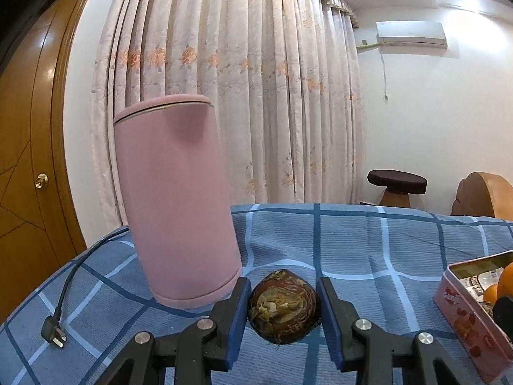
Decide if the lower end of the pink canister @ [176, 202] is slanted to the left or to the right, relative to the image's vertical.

Right

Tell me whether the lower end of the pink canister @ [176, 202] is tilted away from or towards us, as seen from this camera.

Away

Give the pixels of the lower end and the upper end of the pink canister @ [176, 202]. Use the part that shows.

[208, 304] and [161, 96]

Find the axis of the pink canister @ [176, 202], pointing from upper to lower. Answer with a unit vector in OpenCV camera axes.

(0.12, 0.96, 0.25)

